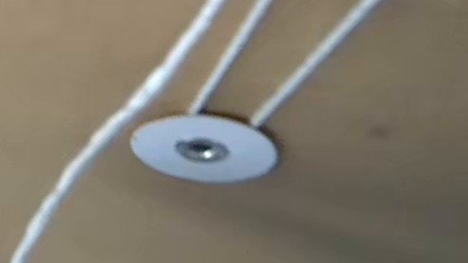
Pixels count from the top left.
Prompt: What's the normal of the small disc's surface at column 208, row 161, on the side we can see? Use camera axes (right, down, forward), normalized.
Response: (-0.06, 0.87, -0.49)

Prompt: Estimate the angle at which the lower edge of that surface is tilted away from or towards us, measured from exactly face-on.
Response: 63 degrees away

